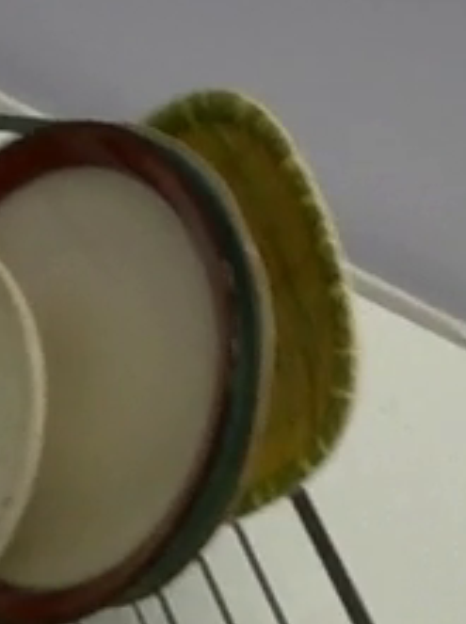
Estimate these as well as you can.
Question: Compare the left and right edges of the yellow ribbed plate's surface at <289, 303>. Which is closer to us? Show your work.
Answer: Normal (right, down, forward): x=-0.64, y=-0.08, z=-0.76
Result: the right edge

